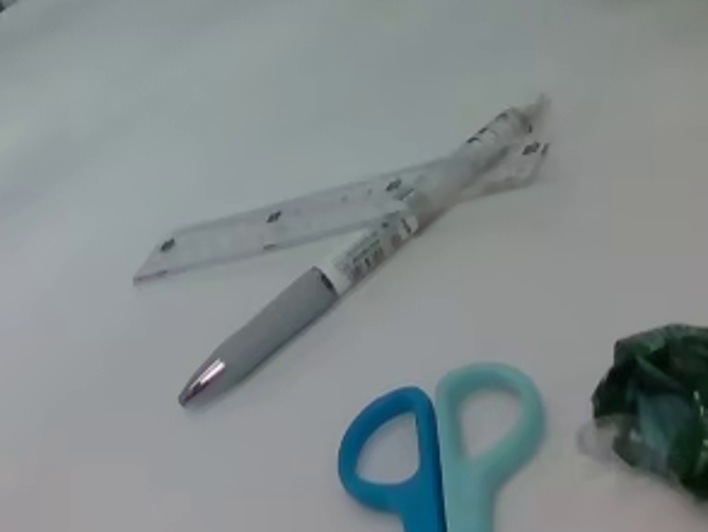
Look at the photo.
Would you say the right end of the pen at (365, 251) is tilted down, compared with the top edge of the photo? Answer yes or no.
No
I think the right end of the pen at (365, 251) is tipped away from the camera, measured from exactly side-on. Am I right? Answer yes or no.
Yes
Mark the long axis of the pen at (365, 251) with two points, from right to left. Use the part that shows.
(546, 102) and (181, 404)
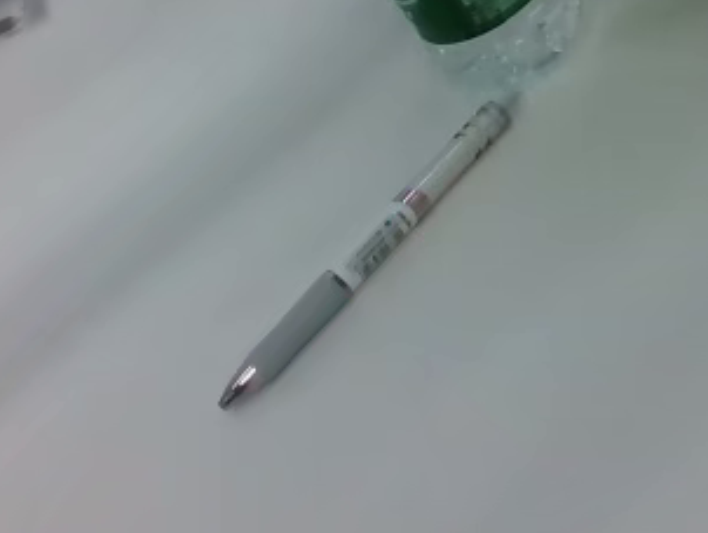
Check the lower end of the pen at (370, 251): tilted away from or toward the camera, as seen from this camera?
Toward
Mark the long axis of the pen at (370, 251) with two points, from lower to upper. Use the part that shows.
(222, 408) and (510, 102)
